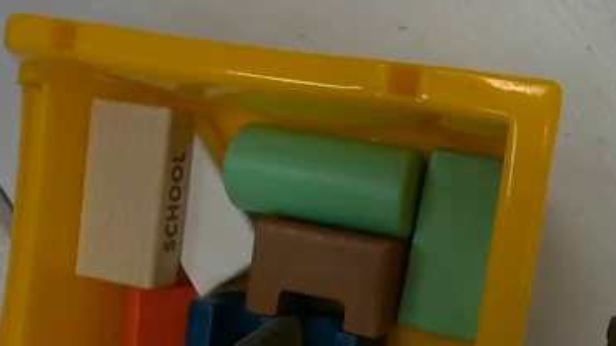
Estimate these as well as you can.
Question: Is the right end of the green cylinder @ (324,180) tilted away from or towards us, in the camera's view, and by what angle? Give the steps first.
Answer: Ends: right (419,195); left (223,165)
Axis, left to right (right, down, forward): [0.88, 0.13, -0.45]
Result: 26° towards

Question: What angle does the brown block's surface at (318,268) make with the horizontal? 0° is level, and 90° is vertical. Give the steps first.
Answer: Normal (right, down, forward): [-0.45, 0.00, -0.89]
Up: [-0.40, -0.06, -0.92]
Result: 5°

